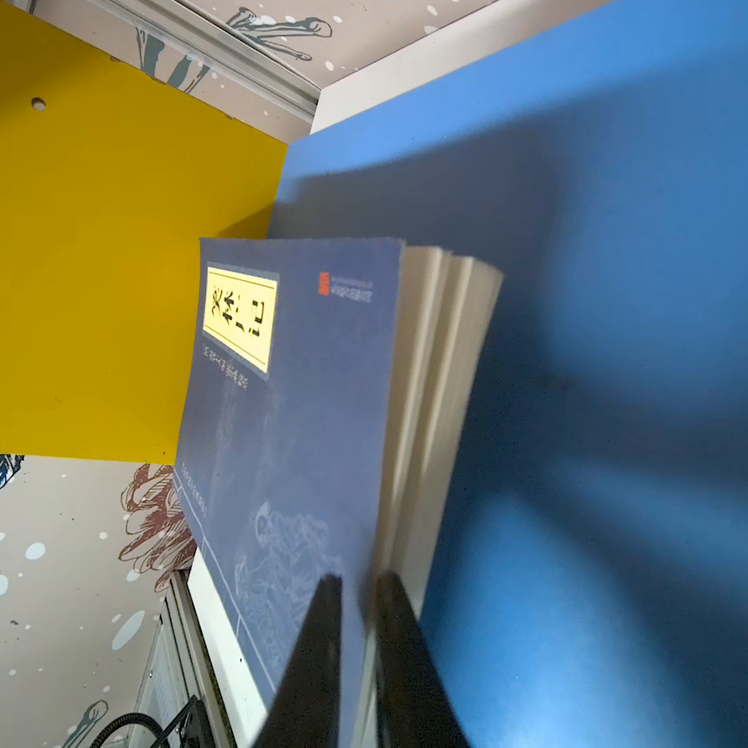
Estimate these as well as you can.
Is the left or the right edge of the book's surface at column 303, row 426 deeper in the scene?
The left edge

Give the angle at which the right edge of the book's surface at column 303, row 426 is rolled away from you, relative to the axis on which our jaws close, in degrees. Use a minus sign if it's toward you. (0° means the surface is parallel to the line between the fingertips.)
-60

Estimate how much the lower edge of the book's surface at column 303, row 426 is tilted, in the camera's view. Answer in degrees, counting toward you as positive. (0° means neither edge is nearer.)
1

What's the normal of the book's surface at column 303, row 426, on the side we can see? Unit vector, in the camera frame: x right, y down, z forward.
(-0.85, -0.04, -0.53)

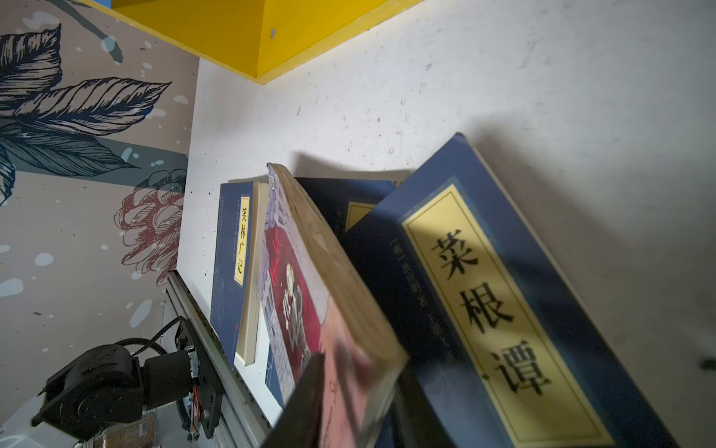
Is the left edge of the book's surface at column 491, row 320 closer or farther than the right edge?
Farther

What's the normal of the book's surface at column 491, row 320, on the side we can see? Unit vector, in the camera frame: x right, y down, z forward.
(-0.68, 0.02, -0.73)

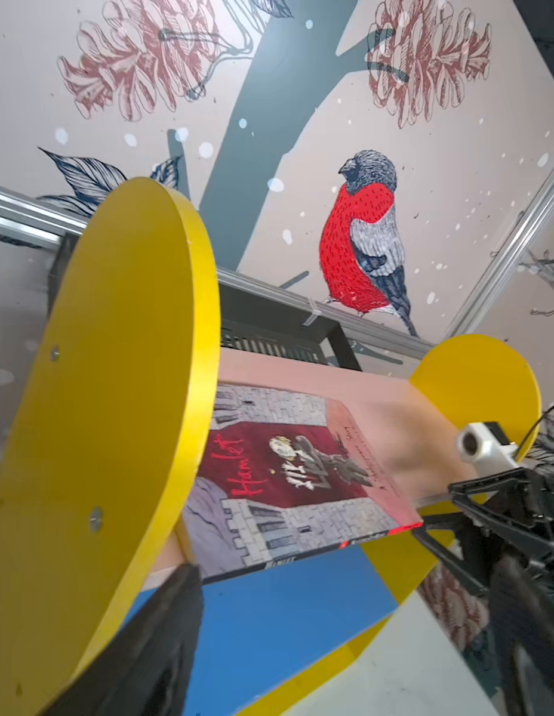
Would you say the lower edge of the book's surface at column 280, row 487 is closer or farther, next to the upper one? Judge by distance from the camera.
Closer

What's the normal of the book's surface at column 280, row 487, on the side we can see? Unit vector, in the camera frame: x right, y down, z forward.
(0.49, -0.77, -0.42)

